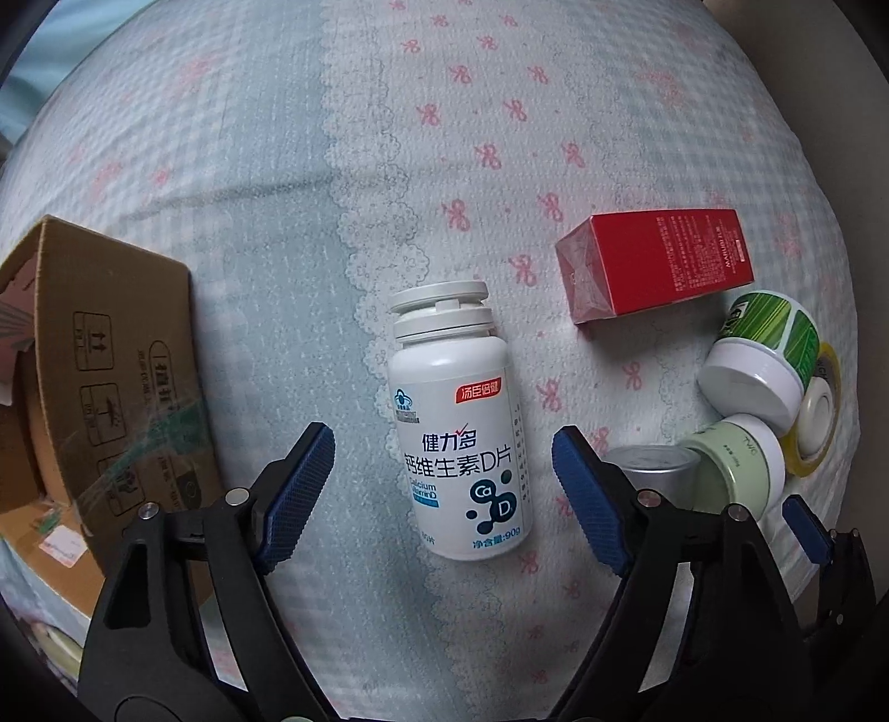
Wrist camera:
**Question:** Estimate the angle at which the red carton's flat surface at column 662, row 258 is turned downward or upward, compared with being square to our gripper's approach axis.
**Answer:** 16 degrees upward

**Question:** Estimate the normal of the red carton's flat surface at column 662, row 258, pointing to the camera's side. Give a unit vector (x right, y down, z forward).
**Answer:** x=0.05, y=0.05, z=-1.00

